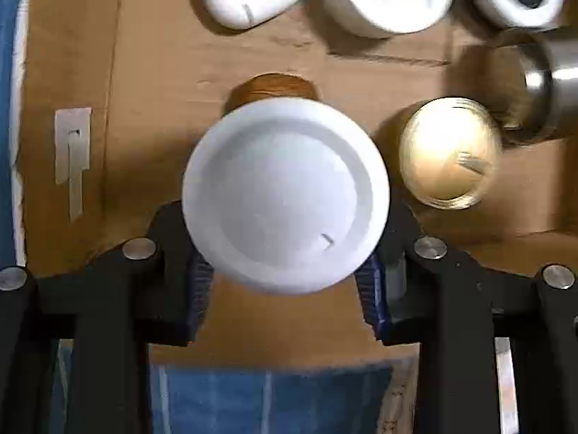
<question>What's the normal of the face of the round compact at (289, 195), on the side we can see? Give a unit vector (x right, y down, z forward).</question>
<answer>(0.03, 0.20, -0.98)</answer>
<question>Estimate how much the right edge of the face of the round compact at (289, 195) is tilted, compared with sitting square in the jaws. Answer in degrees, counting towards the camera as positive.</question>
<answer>0</answer>
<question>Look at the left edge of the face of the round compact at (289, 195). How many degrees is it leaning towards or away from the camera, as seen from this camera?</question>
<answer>2° towards.</answer>
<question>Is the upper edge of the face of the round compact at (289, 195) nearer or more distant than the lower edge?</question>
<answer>Nearer.</answer>
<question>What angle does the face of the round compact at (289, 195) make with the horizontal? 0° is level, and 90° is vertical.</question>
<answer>9°.</answer>
